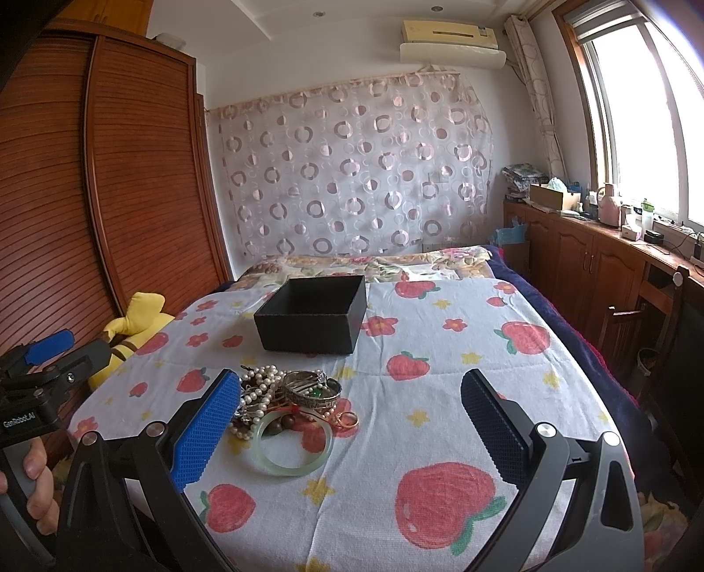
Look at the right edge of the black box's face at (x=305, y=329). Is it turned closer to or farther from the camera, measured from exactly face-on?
Closer
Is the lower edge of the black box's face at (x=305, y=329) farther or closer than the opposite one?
Farther
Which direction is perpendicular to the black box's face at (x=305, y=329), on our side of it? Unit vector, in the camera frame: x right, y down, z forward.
x=-0.16, y=0.39, z=-0.91
